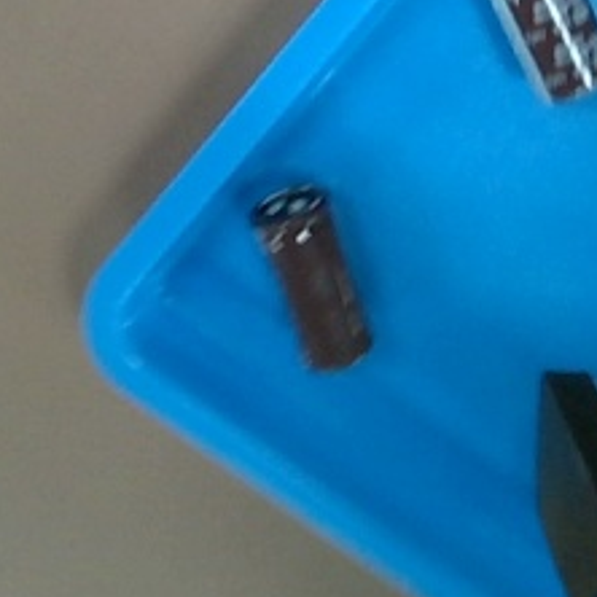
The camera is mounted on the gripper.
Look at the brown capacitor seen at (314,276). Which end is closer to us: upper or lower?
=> The upper end
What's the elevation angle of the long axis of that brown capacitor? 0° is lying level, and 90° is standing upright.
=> 4 degrees
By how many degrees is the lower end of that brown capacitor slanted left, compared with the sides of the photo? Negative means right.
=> -18
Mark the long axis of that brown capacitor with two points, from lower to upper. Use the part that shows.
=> (343,367) and (286,189)
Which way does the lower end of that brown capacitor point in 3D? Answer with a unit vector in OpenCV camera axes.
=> (0.29, 0.87, 0.40)
